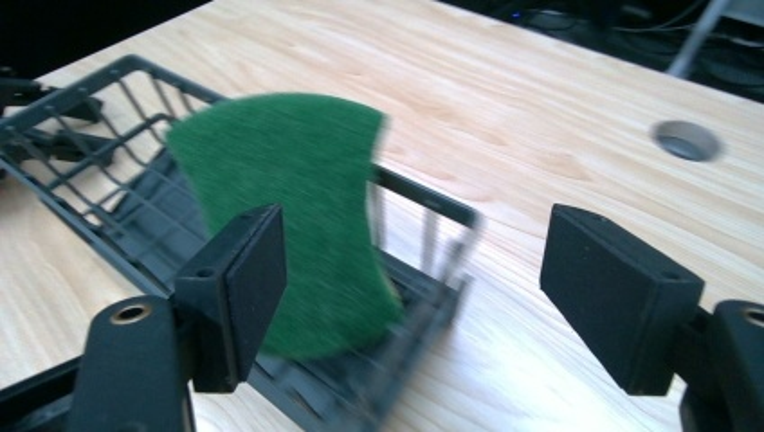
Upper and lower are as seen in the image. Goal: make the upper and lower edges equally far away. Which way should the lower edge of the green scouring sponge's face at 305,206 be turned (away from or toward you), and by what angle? turn it toward me by 9°
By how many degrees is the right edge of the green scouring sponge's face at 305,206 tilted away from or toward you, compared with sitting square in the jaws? toward by 5°
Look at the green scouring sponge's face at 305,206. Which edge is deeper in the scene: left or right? left
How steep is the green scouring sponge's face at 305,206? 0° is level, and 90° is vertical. 48°
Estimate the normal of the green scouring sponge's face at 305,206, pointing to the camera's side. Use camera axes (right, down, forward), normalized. [-0.08, 0.17, -0.98]
